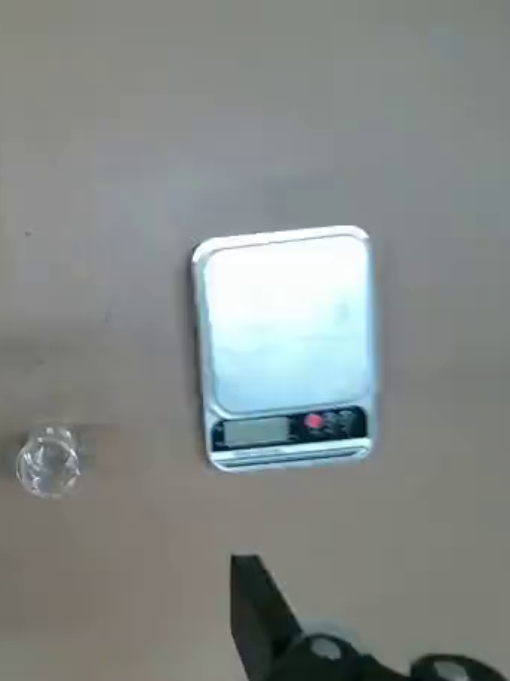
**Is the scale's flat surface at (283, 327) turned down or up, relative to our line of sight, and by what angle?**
Down by 9 degrees

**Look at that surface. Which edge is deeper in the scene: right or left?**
Right

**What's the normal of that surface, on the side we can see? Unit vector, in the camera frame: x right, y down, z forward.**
x=0.22, y=0.17, z=-0.96

